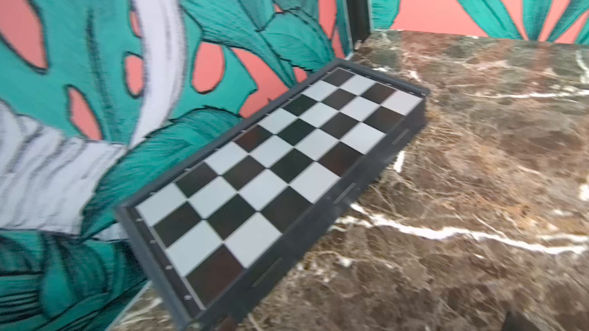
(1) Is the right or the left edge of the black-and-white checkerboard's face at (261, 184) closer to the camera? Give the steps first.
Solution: Normal (right, down, forward): [-0.28, -0.68, -0.67]
Result: the right edge
